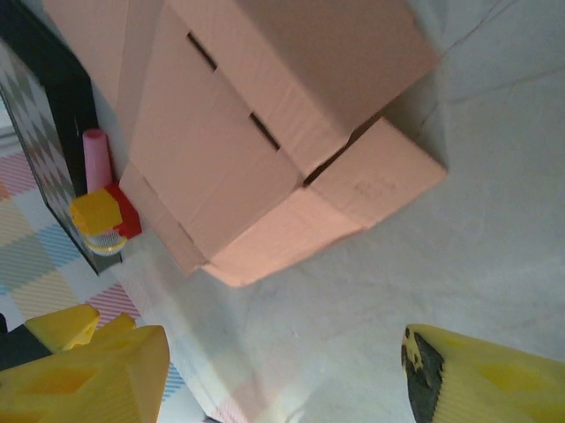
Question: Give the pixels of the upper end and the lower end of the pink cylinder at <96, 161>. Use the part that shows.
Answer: <94, 128> and <99, 192>

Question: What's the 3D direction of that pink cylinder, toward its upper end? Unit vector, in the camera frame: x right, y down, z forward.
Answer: (0.26, -0.74, -0.62)

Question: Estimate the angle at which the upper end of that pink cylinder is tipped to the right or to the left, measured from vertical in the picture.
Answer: To the left by 5°.

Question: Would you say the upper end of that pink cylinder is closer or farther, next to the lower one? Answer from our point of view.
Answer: Closer.

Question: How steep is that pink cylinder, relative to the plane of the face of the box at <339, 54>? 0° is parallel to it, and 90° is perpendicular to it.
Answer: 42°.

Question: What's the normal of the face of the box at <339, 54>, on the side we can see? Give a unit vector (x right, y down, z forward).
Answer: (0.04, -0.05, -1.00)

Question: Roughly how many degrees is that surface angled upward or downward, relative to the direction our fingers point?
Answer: Upward by 29°.

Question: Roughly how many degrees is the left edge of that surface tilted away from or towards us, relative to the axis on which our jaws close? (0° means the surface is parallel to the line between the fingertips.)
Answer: Towards us by 2°.

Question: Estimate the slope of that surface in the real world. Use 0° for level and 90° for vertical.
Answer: 57°.

